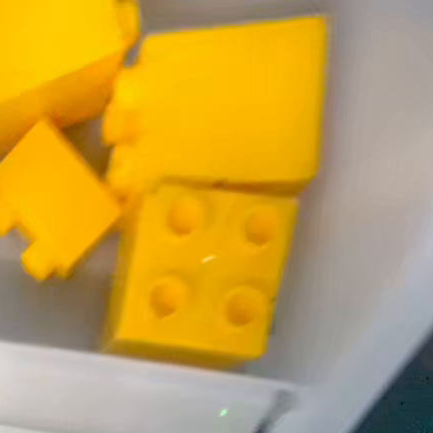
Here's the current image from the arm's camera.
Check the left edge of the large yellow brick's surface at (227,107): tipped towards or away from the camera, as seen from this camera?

Towards.

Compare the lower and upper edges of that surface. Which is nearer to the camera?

Lower.

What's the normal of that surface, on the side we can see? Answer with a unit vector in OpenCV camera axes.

(0.26, -0.31, -0.91)

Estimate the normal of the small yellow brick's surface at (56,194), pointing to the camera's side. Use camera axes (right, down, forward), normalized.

(0.18, -0.16, -0.97)

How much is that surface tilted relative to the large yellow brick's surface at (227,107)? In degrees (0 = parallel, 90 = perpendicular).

10°.

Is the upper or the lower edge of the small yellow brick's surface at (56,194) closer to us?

Lower.

